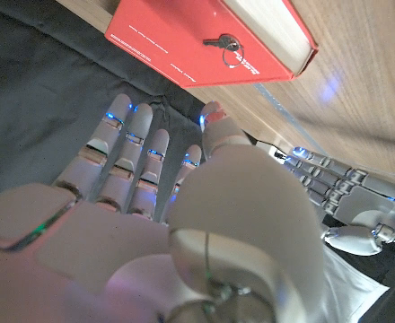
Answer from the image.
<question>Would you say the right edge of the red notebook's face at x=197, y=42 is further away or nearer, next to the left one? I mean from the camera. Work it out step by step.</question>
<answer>Normal (right, down, forward): [-0.40, 0.91, 0.02]
Result: nearer</answer>
